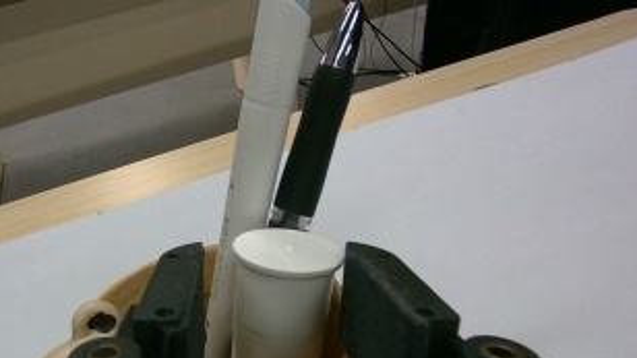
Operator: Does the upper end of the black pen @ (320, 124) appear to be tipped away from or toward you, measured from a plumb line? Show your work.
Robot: Ends: upper (359, 1); lower (286, 231)
Axis, lower to upper (right, down, forward): (0.30, -0.95, -0.03)
Up: (-0.06, -0.84, -0.54)
Result: away
